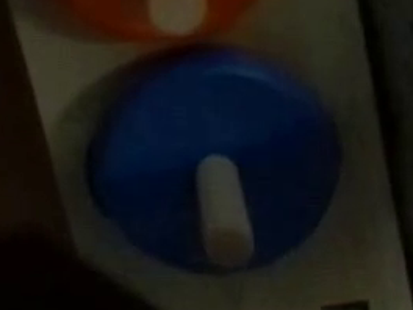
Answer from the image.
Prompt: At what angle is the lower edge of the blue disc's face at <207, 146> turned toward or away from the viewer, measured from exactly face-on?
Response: 26 deg away from the viewer

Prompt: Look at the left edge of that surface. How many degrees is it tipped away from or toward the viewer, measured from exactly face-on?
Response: 5 deg toward the viewer

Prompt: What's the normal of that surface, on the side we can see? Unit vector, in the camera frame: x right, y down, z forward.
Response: x=0.08, y=0.45, z=-0.89

